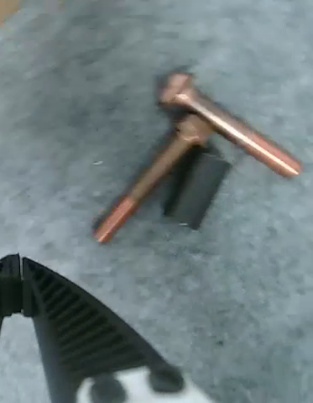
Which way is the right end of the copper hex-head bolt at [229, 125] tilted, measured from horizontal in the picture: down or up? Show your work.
Ends: right [297, 174]; left [166, 81]
Result: down
